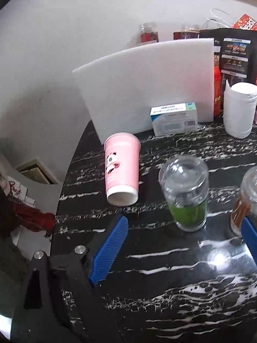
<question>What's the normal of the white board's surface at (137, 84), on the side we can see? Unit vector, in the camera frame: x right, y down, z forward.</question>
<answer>[-0.08, 0.78, -0.62]</answer>
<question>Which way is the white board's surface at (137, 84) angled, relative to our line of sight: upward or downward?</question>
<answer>down</answer>
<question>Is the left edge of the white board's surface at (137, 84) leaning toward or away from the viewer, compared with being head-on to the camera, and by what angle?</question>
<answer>away by 6°</answer>
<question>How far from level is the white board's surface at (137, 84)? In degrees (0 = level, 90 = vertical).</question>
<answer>88°</answer>
